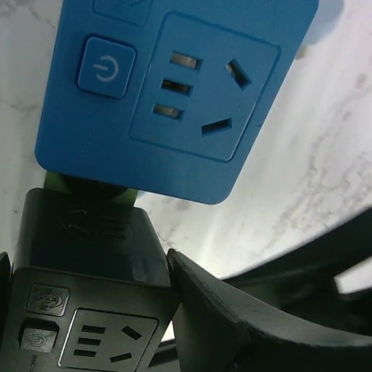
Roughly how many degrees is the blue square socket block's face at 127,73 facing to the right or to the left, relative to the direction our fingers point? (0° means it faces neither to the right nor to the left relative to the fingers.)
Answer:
3° right.
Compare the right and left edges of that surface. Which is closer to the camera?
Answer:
Left.
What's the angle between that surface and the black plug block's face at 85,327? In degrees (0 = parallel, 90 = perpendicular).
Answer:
3°.
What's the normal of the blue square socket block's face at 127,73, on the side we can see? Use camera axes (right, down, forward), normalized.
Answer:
[0.28, 0.42, -0.86]
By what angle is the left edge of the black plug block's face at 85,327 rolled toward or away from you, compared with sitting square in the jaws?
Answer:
5° toward.
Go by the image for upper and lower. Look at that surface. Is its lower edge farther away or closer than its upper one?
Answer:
Farther away.
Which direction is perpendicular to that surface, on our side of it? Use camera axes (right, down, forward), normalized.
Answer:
[0.31, 0.38, -0.87]
